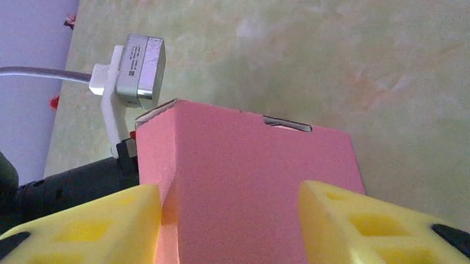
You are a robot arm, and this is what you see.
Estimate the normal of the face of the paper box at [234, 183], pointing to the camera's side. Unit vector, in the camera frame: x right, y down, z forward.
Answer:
x=0.64, y=-0.34, z=-0.69
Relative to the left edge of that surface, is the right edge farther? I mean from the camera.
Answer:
yep
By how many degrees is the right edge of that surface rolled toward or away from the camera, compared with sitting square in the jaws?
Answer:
away by 40°
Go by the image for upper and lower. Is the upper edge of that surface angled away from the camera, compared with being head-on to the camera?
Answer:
yep
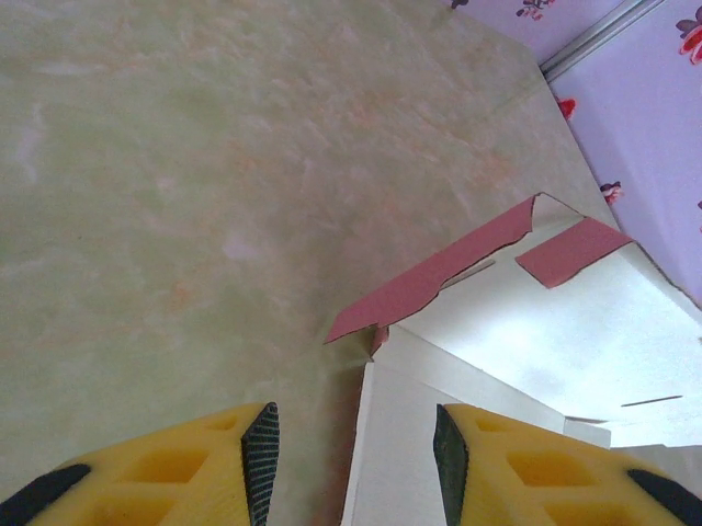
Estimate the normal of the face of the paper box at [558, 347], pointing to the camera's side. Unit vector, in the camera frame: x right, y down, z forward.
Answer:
x=-0.20, y=0.80, z=-0.56
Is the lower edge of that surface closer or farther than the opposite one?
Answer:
farther
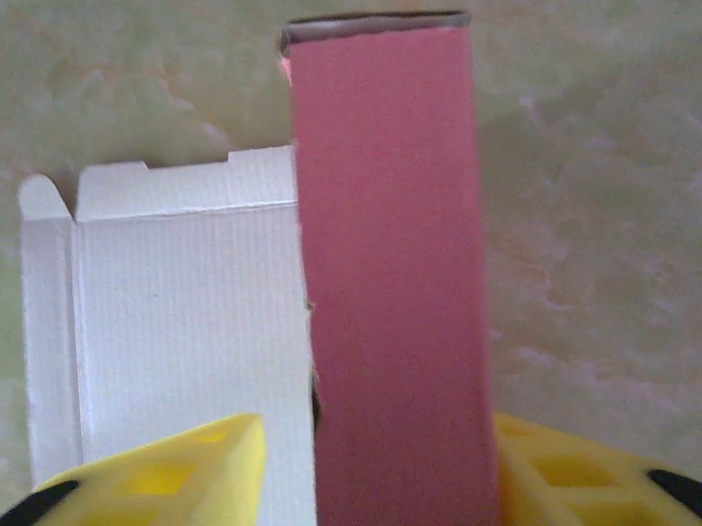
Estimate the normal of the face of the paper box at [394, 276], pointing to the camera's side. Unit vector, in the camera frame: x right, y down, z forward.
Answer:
x=-0.01, y=-0.04, z=-1.00
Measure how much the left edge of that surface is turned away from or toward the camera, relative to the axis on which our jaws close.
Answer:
toward by 1°
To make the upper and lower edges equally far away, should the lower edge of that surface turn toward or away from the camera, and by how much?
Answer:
0°
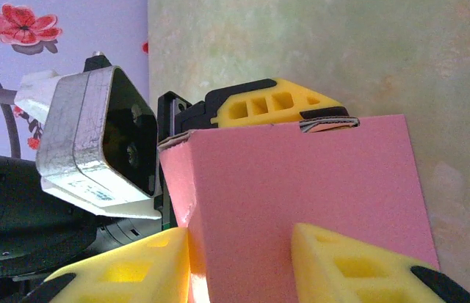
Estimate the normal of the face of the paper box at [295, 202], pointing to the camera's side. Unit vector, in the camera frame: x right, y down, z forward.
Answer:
x=0.46, y=-0.15, z=-0.88
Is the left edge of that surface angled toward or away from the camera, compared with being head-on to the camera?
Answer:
toward
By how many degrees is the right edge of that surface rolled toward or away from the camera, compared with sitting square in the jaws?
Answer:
away by 29°
